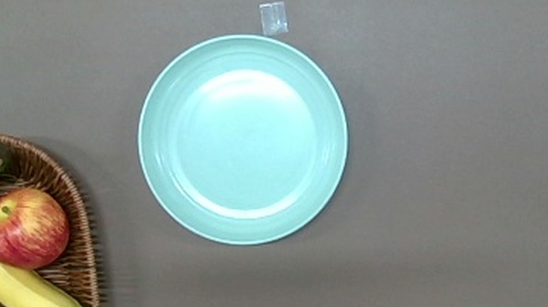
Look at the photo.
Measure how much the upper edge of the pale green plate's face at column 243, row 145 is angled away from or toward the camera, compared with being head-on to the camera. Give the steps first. Normal (right, down, forward): (-0.06, 0.02, -1.00)
Result: toward the camera by 1 degree
